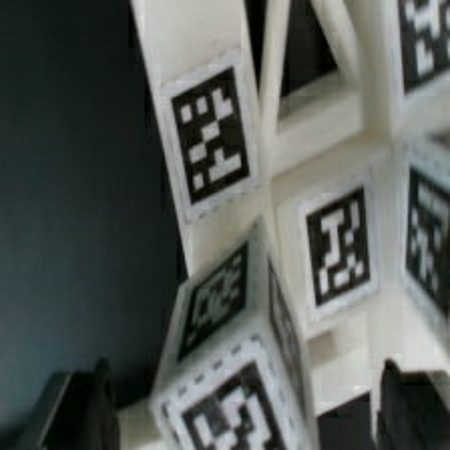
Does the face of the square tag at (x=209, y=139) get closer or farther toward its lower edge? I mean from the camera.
farther
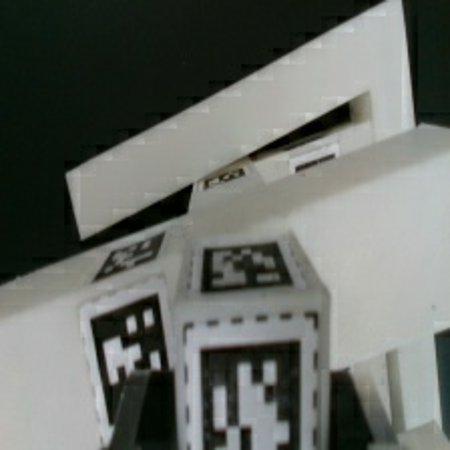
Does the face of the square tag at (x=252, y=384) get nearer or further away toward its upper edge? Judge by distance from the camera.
nearer
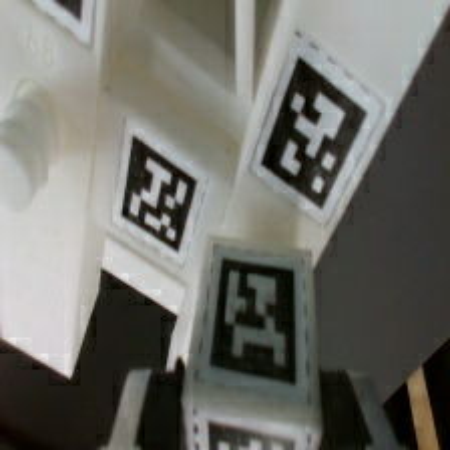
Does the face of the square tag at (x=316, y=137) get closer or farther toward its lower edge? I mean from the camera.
farther
